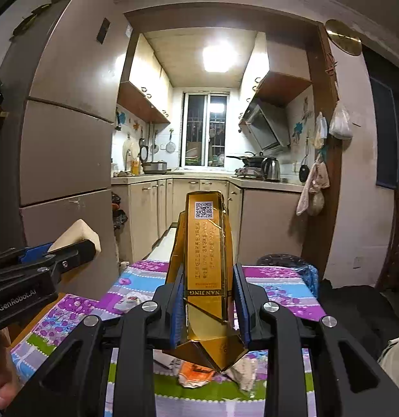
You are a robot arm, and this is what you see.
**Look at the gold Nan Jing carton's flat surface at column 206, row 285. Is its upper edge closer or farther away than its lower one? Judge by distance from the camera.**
Farther away

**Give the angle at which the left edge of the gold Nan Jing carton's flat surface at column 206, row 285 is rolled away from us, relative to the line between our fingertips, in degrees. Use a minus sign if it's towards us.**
-1

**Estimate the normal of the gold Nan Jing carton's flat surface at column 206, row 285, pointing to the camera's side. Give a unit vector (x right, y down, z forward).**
[-0.02, -0.52, -0.85]

